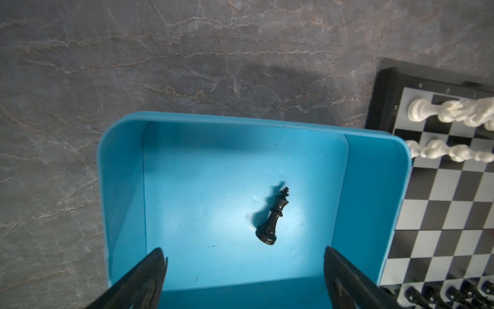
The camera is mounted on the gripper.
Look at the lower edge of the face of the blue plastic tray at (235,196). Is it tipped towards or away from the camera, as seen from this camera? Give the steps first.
Normal (right, down, forward): (0.18, 0.19, -0.97)
Result: away from the camera

